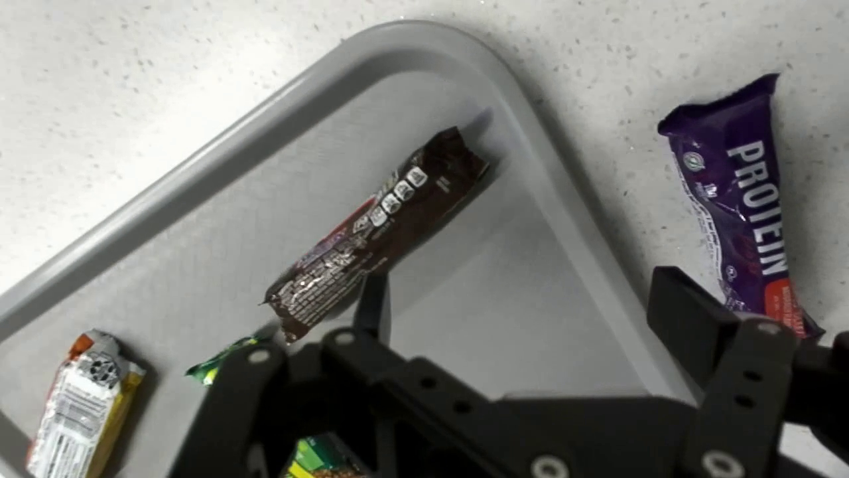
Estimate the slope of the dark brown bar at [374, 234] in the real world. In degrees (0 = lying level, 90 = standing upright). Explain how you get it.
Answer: Ends: right [474, 147]; left [270, 324]
Axis, left to right (right, down, forward): [0.74, -0.61, -0.28]
Up: [-0.11, 0.34, -0.94]
Result: 1 deg
